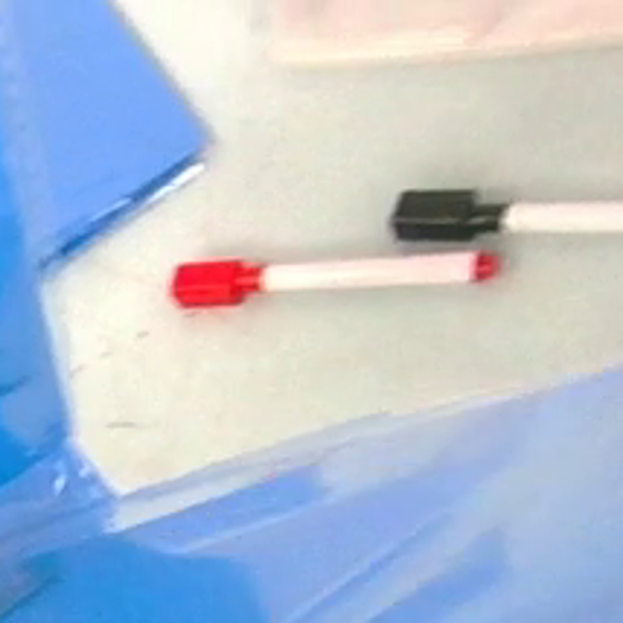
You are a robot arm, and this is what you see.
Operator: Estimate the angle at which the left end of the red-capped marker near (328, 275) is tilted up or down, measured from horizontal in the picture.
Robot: 3 degrees down
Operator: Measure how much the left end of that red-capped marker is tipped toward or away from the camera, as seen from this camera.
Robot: 21 degrees away from the camera
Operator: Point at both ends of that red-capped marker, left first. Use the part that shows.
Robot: (173, 284) and (498, 265)
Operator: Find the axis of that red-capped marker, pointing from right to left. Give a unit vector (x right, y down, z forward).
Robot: x=-0.93, y=-0.02, z=0.36
